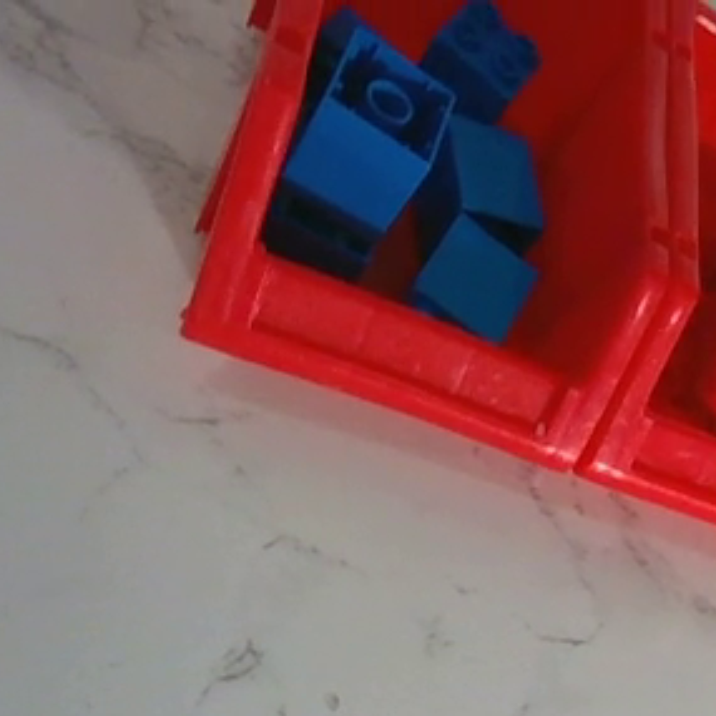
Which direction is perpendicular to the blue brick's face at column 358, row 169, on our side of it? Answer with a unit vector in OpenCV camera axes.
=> [-0.19, 0.77, -0.61]
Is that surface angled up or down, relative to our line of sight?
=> Down
